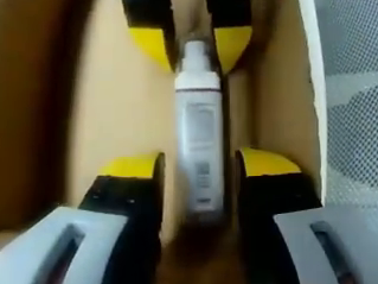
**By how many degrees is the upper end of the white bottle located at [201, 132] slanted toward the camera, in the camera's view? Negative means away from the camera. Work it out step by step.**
Ends: upper [196, 40]; lower [206, 223]
Axis, lower to upper (right, down, forward): x=-0.04, y=-1.00, z=0.05
Result: -6

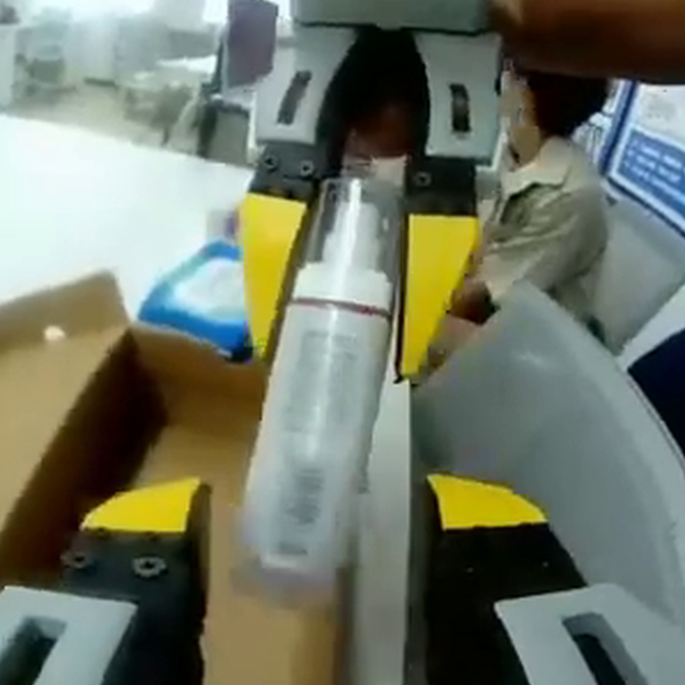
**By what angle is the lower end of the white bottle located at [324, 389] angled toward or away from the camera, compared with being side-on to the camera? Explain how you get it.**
Ends: lower [280, 596]; upper [365, 179]
Axis, upper to lower (right, down, forward): x=-0.18, y=0.94, z=-0.27
Result: 12 degrees toward.

